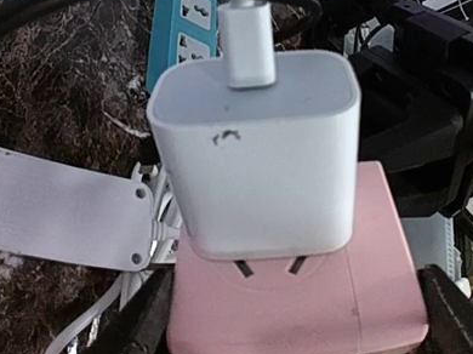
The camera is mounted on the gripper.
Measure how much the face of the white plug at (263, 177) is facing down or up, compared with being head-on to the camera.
down by 40°

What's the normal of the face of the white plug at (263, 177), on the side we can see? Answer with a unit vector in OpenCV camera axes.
[0.01, 0.64, -0.77]

